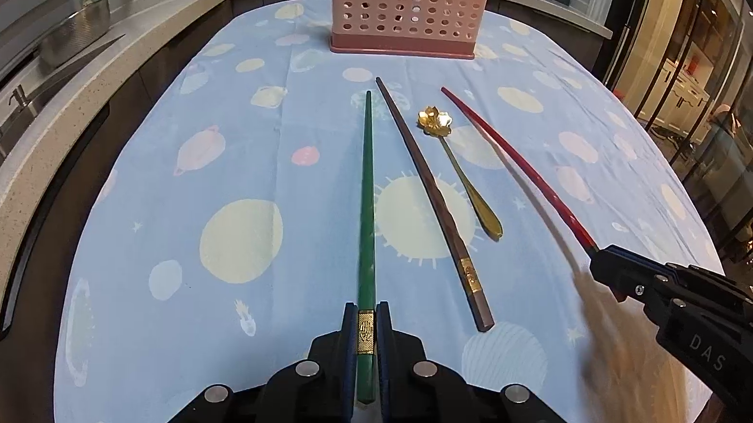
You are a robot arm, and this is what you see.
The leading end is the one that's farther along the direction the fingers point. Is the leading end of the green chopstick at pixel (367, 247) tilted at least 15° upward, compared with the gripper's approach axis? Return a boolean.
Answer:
True
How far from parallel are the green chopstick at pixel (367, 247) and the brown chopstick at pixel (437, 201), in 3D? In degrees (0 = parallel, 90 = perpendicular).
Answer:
13°
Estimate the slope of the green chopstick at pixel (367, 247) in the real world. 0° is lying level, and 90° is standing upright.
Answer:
4°
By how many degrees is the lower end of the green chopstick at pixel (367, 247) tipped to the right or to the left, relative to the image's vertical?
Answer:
0°
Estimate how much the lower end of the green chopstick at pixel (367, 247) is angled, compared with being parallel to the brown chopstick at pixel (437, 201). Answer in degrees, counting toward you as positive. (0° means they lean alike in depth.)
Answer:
6
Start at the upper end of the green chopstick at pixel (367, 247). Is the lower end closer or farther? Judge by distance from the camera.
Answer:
Closer
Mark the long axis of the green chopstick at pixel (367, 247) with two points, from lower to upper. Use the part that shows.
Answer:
(366, 403) and (367, 90)
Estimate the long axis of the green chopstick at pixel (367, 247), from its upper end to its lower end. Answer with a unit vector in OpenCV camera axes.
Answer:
[0.02, 0.75, -0.67]
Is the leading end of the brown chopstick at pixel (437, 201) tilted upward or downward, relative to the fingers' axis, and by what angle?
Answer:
Up by 42°
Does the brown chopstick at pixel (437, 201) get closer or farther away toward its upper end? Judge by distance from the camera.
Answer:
Farther away
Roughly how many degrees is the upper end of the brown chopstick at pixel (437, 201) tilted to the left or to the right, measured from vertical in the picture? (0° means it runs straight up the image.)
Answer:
Left by 24°
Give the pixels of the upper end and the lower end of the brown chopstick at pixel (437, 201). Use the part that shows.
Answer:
(376, 77) and (488, 330)
